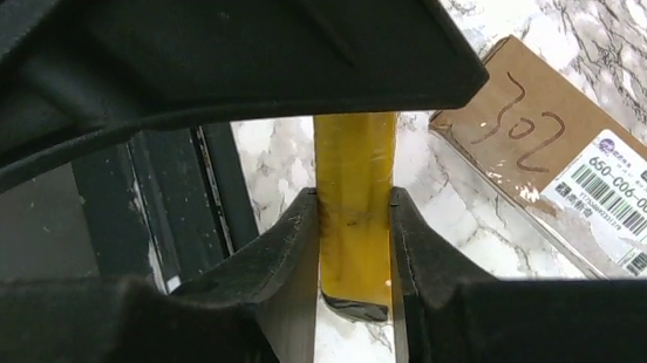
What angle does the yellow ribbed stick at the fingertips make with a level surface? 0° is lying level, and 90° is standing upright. 27 deg.
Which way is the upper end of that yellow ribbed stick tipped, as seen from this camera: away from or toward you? Toward.
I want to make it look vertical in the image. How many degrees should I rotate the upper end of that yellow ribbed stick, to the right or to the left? Turn it 1 deg left.
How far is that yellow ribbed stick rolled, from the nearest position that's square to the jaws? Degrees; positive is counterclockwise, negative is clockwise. -3
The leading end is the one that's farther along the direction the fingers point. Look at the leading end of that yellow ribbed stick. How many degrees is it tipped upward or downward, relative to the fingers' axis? 69 deg up.
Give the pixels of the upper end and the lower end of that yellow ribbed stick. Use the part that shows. <356, 113> and <354, 309>
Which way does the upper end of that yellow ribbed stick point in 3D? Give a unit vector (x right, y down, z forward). (-0.03, -0.82, -0.57)
